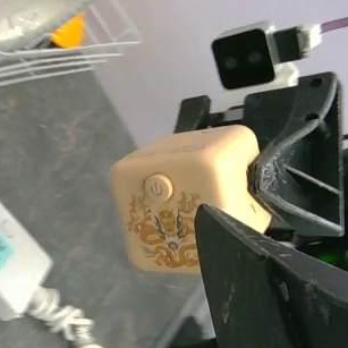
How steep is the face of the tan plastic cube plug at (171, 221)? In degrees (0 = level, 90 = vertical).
86 degrees.
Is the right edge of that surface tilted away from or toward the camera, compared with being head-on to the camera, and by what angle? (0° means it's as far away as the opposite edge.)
Toward the camera by 23 degrees.
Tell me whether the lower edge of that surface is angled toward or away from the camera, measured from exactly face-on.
Away from the camera.
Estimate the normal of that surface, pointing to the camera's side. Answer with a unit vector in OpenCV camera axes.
[-0.35, 0.29, -0.89]
